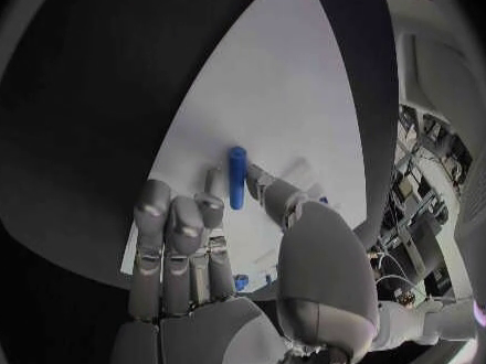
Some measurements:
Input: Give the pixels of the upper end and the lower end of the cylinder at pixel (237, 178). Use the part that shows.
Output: (237, 146) and (236, 210)
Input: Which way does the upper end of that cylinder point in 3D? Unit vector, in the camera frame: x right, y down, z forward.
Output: [0.05, -0.77, -0.64]
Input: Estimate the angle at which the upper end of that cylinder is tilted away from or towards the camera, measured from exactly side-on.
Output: 40 degrees towards the camera
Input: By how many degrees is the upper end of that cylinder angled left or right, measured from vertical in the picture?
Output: 2 degrees right
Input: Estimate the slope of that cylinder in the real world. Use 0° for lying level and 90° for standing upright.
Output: 3 degrees
